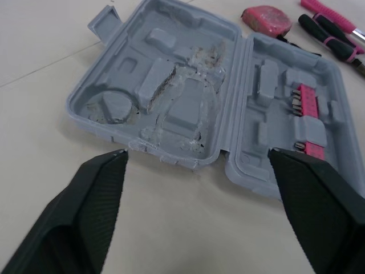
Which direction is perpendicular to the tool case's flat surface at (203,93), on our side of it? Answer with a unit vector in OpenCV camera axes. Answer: x=0.16, y=-0.52, z=-0.84
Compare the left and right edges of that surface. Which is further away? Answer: right
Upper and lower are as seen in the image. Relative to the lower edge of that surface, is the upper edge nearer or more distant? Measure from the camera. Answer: more distant
